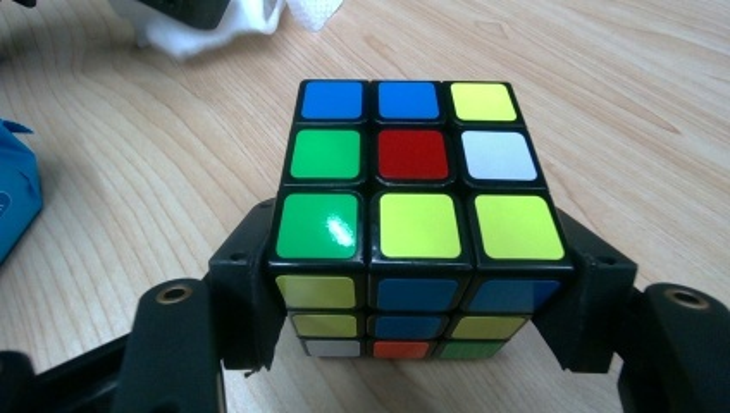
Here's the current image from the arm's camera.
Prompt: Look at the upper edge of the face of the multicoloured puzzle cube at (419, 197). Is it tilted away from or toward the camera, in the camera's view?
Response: away from the camera

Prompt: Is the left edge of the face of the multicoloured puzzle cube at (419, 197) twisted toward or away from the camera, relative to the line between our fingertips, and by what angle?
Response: away from the camera by 1°

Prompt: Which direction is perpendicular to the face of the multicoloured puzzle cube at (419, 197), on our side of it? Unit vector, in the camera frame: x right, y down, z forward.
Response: x=-0.02, y=-0.54, z=-0.84

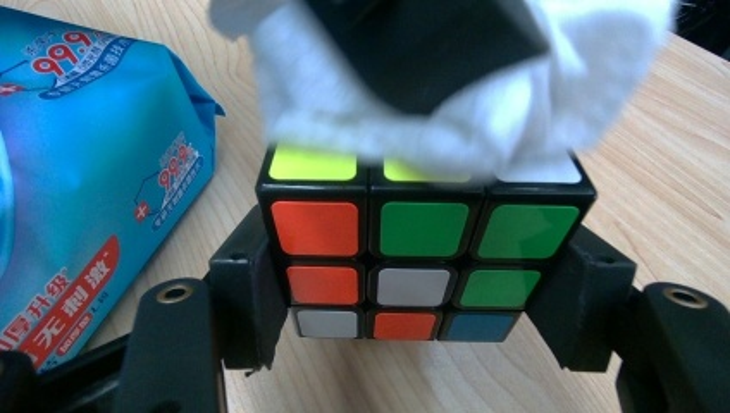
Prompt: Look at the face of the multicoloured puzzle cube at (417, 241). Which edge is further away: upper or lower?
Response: the lower edge

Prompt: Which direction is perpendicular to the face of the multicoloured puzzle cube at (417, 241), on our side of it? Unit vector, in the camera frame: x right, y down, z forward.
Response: x=-0.02, y=0.69, z=-0.72

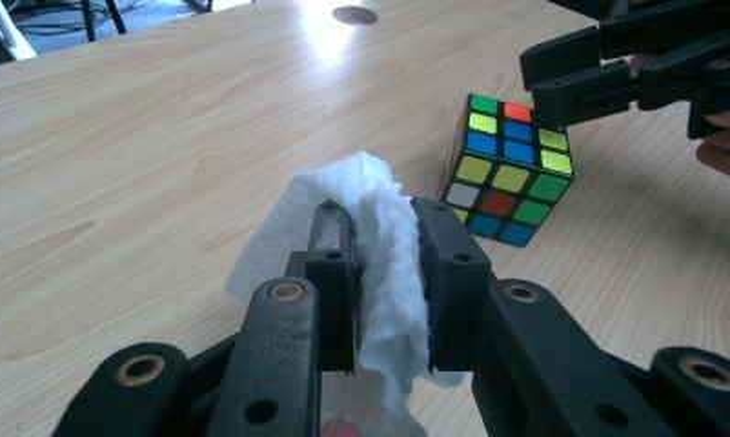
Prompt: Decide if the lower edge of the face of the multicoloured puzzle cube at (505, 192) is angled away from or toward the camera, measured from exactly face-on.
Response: away from the camera

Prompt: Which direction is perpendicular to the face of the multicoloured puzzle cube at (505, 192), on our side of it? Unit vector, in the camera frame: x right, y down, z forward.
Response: x=-0.21, y=0.71, z=-0.68

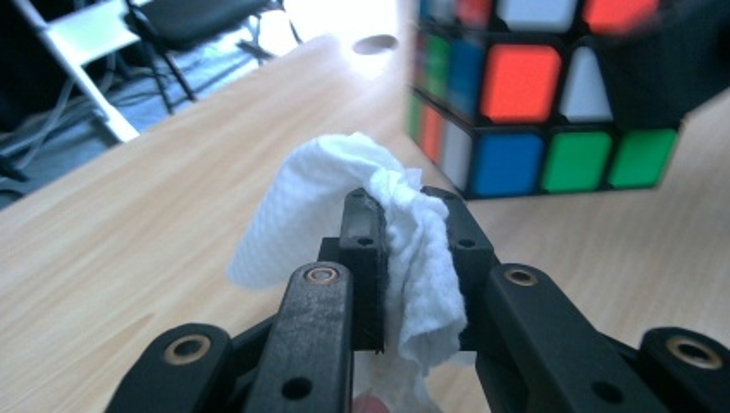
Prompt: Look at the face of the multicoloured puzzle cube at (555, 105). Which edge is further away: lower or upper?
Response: the lower edge

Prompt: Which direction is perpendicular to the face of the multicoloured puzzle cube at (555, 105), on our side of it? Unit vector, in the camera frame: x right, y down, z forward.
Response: x=0.12, y=0.48, z=-0.87

